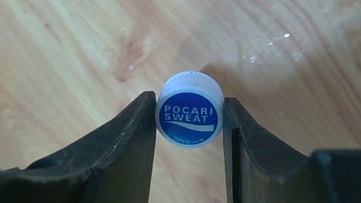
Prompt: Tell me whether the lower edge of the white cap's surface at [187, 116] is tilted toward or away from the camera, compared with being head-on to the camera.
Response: Away from the camera.

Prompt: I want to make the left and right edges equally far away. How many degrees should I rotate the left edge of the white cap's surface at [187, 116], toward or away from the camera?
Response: Turn it 4° toward the camera.

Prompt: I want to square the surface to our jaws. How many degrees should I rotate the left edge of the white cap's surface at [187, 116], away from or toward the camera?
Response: Turn it 1° toward the camera.

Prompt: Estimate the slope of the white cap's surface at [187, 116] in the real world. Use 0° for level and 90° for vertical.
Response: 26°.

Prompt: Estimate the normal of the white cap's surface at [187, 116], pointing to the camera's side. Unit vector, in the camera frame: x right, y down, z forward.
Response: [-0.09, 0.17, -0.98]

